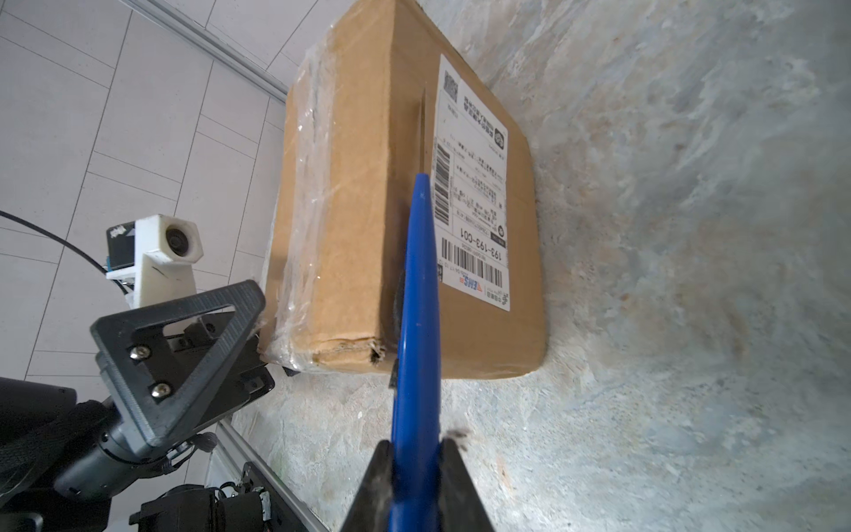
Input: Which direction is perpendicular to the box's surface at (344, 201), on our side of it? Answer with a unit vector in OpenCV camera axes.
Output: [-0.64, -0.23, -0.74]
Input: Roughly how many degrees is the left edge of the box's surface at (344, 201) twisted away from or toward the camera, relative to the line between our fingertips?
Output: away from the camera by 43°
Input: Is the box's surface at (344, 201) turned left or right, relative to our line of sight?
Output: left
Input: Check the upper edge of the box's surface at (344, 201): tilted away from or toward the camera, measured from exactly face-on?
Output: away from the camera
